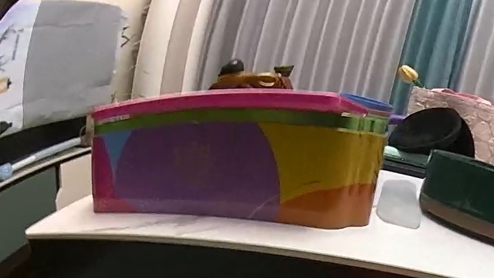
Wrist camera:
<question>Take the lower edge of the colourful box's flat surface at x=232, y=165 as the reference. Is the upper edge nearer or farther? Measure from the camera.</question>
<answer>nearer</answer>
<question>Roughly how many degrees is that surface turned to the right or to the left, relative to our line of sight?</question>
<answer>25° to the left</answer>
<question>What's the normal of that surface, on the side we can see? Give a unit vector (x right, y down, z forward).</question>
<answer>x=-0.39, y=0.10, z=-0.91</answer>
